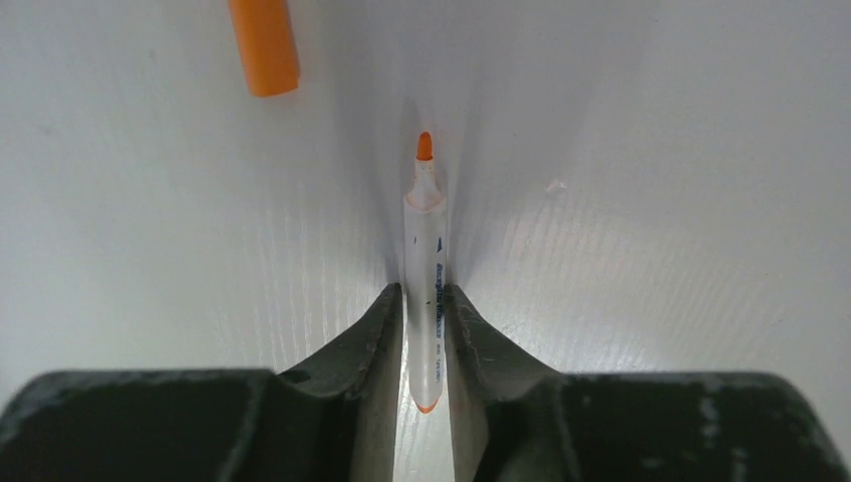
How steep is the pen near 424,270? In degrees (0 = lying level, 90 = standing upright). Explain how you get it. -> Ends: upper 424,133; lower 425,413
Axis, lower to upper (right, down, forward): [0.00, -0.87, -0.49]
Up: [-0.05, 0.56, -0.83]
Result: 5 degrees
